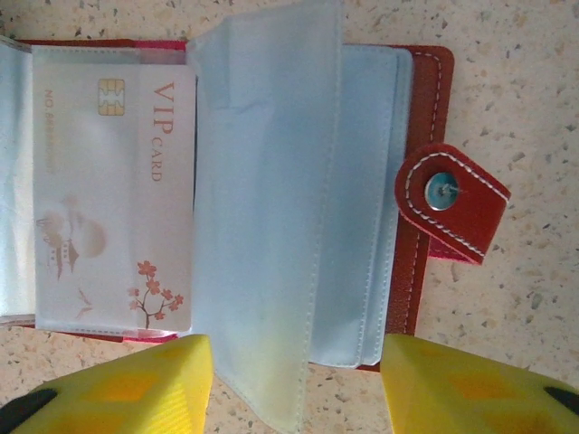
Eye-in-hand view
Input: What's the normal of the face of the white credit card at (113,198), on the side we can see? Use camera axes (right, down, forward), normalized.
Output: [-0.10, 0.12, -0.99]
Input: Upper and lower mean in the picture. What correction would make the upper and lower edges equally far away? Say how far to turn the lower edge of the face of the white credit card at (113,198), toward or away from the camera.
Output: turn it toward the camera by 5°
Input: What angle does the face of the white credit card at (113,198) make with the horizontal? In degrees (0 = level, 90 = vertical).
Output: 3°
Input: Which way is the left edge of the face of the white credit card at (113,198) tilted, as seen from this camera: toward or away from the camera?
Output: away from the camera
